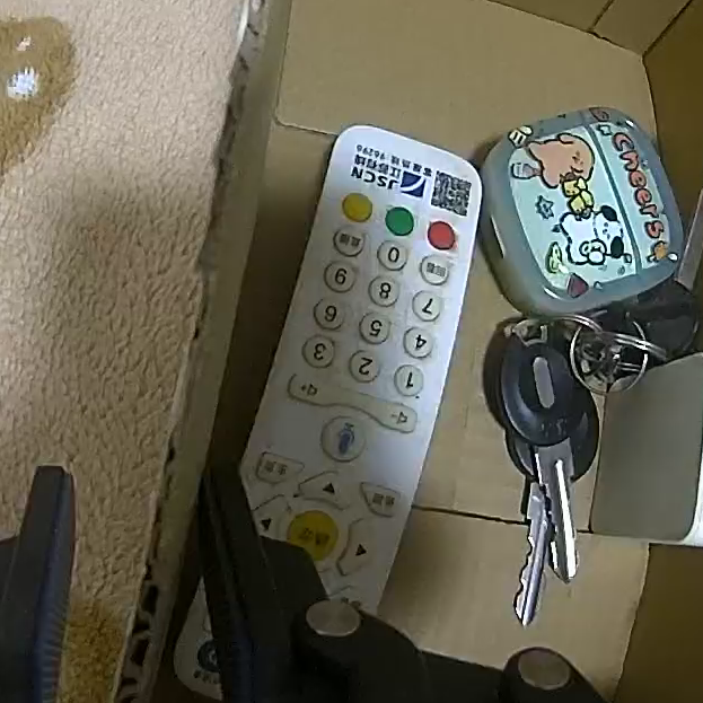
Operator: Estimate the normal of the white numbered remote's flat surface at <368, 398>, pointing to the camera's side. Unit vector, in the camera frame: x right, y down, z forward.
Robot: (0.18, -0.19, -0.97)
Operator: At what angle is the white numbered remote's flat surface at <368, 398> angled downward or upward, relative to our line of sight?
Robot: 7° up
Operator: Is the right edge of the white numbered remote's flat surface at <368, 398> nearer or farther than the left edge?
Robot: farther
